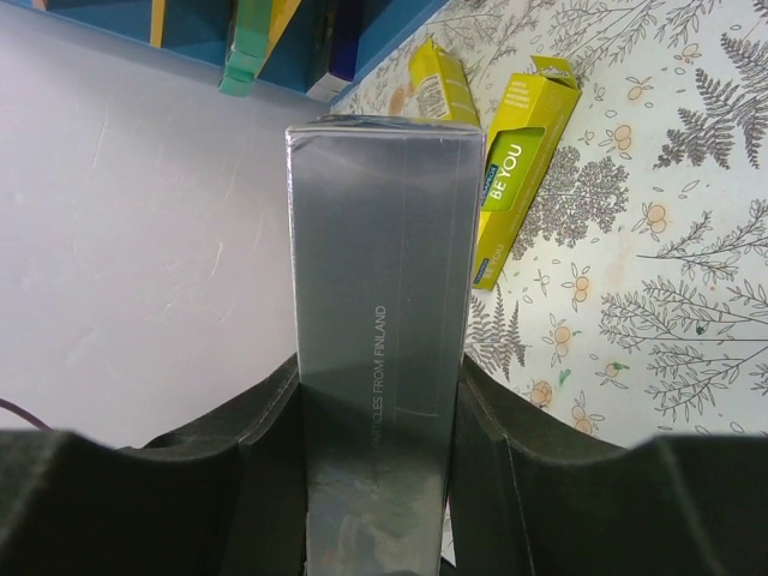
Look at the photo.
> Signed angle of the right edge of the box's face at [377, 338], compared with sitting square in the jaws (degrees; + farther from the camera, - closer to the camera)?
0
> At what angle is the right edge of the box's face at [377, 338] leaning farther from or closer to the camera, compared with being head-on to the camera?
Closer by 1°
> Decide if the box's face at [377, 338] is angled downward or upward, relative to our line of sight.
Down
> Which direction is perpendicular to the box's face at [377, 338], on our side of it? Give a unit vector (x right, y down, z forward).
x=0.00, y=0.39, z=-0.92
